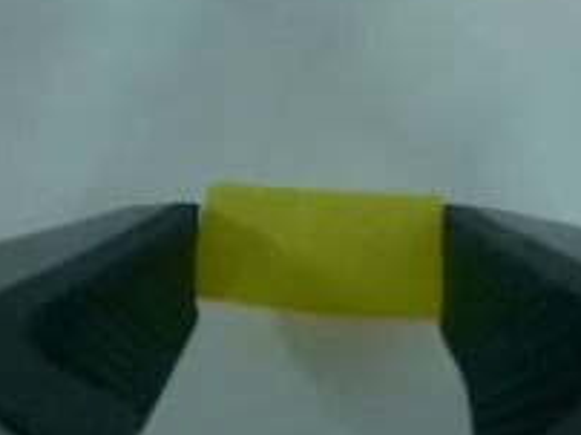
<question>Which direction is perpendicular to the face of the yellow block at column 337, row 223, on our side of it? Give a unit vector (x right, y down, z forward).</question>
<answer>(-0.12, -0.02, -0.99)</answer>
